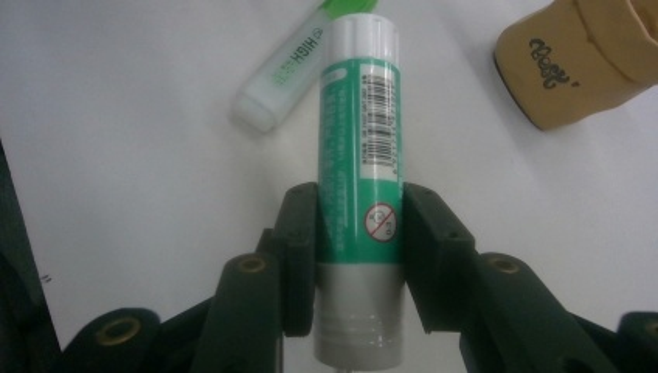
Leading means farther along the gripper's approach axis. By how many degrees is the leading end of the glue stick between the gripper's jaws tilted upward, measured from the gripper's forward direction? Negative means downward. 61
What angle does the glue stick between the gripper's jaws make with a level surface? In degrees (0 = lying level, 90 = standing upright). 8 degrees.
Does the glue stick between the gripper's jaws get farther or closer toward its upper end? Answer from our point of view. Farther.
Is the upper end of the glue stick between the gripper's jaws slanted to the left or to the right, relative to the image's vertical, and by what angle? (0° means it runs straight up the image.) 0 degrees.
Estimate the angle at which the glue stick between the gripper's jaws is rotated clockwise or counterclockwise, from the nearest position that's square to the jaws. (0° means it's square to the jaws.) CW by 1 degree.
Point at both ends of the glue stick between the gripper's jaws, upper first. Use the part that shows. (361, 14) and (359, 372)
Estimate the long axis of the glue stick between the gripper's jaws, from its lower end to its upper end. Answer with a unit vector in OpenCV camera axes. x=0.02, y=-0.98, z=0.20
